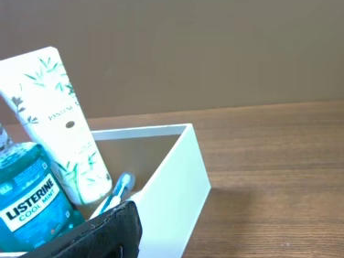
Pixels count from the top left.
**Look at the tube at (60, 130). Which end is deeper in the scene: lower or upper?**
lower

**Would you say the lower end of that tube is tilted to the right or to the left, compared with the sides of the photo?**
right

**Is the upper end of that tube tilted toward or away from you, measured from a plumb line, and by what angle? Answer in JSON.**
{"direction": "away", "degrees": 7}

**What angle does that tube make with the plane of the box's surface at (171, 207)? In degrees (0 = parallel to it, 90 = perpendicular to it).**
6 degrees

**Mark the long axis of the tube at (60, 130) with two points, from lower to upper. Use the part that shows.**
(95, 200) and (21, 52)

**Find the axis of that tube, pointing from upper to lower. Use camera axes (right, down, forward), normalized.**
[0.31, 0.90, 0.30]

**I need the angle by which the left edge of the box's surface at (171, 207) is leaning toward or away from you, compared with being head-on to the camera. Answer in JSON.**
{"direction": "toward", "degrees": 63}

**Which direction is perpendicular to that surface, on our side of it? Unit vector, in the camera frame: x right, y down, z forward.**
[0.89, -0.05, -0.45]

